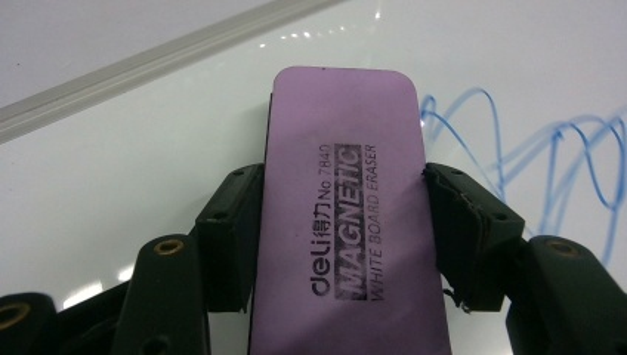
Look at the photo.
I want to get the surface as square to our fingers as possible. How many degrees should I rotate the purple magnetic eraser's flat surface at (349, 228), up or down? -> turn it down by 40°
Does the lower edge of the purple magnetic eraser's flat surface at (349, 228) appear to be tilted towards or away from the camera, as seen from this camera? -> towards
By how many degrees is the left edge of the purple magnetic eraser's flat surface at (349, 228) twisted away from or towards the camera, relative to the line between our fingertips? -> towards by 1°
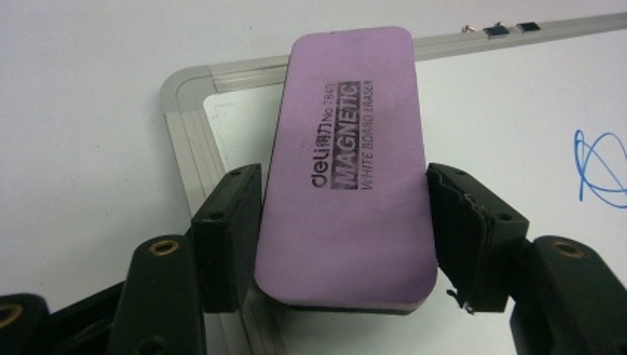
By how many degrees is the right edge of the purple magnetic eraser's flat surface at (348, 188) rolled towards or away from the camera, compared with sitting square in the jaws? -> towards by 5°
